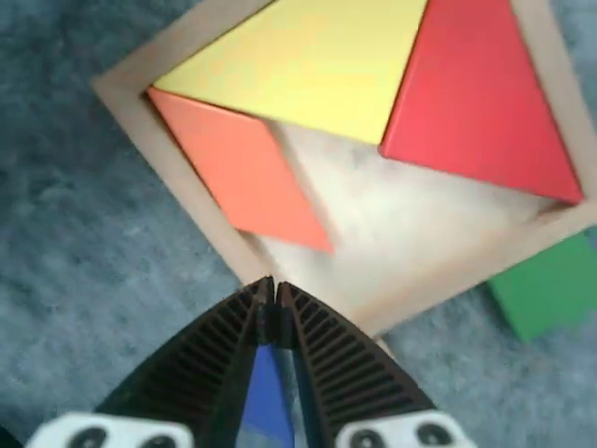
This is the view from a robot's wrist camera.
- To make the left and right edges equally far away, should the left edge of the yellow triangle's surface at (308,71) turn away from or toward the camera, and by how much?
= Turn it away from the camera by 2 degrees
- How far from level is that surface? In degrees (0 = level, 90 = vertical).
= 1 degree
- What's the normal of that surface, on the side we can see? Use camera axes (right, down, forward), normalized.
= x=0.01, y=0.36, z=-0.93
